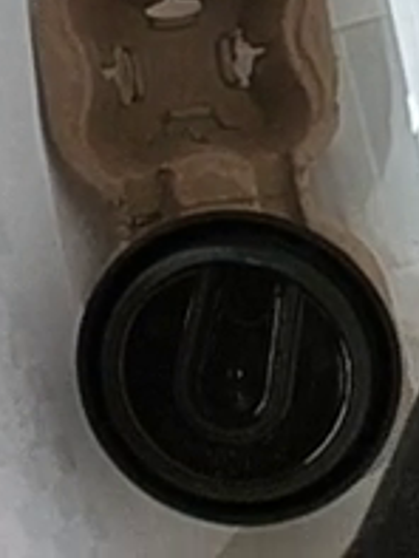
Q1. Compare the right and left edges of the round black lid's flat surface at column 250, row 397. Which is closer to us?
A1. The right edge.

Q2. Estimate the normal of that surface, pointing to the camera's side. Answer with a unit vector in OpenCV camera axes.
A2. [-0.23, 0.06, -0.97]

